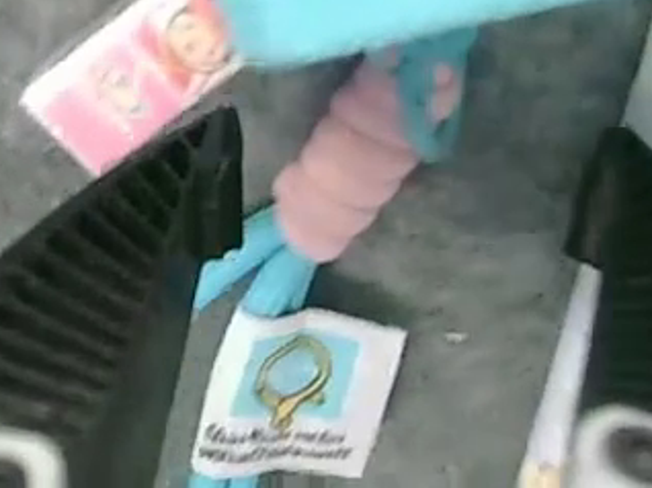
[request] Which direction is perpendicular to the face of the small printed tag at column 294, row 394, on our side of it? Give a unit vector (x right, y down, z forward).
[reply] [-0.04, 0.49, -0.87]
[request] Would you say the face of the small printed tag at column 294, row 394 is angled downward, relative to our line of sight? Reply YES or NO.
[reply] YES
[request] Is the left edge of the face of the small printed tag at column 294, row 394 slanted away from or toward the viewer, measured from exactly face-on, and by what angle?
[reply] 5 deg away
